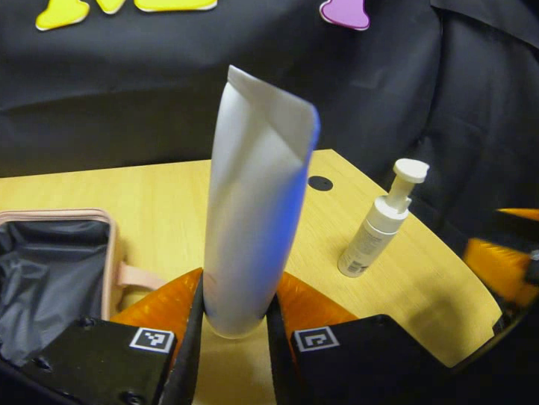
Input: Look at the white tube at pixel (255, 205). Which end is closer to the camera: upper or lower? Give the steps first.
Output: Ends: upper (279, 71); lower (224, 337)
Axis, lower to upper (right, down, forward): x=0.18, y=-0.89, z=-0.42
Result: upper
